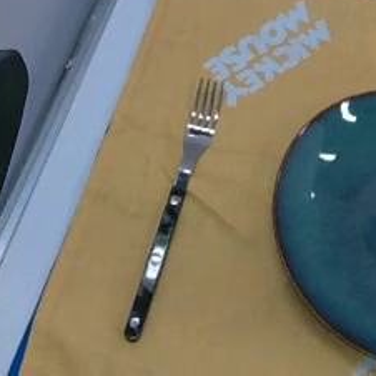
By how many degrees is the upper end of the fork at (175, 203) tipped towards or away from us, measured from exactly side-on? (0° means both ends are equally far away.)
19 degrees away from us
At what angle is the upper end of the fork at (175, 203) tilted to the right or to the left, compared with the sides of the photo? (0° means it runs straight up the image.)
19 degrees to the right
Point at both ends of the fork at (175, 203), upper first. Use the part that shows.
(216, 81) and (128, 340)
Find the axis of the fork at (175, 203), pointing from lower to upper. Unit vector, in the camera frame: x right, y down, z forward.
x=0.30, y=-0.89, z=0.35
